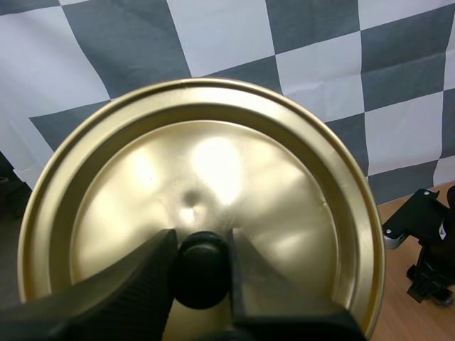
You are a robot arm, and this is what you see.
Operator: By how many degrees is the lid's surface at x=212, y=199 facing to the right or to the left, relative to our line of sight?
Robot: 5° left
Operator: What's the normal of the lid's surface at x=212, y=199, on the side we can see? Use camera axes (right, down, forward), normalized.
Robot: x=-0.03, y=-0.11, z=-0.99
